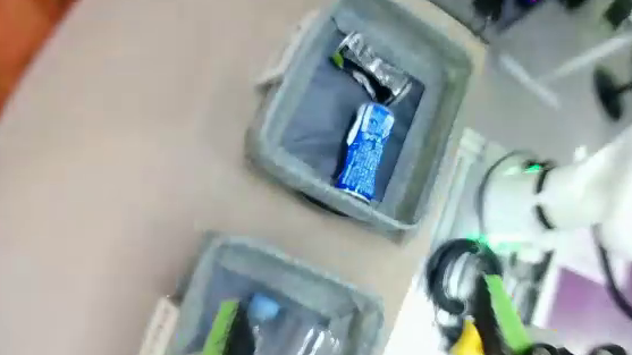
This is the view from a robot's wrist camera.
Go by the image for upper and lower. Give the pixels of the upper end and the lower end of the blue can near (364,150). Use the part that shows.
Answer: (378,103) and (351,197)
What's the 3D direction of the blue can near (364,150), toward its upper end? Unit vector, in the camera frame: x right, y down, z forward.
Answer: x=0.29, y=-0.92, z=0.26
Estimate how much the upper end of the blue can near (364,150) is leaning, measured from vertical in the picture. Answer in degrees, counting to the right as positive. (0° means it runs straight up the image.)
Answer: 16
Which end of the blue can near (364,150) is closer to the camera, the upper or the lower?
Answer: Lower.
